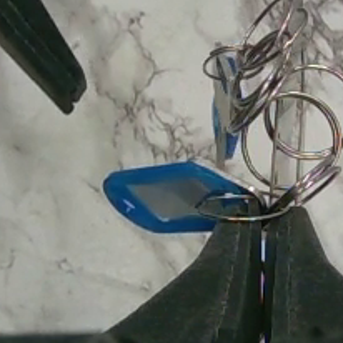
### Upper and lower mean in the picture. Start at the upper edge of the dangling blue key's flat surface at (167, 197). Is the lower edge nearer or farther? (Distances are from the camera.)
farther

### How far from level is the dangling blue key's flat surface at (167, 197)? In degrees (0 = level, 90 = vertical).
84°

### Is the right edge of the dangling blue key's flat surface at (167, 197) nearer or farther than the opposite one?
nearer

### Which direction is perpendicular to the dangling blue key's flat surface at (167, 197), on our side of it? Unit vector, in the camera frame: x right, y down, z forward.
x=-0.50, y=0.67, z=-0.55

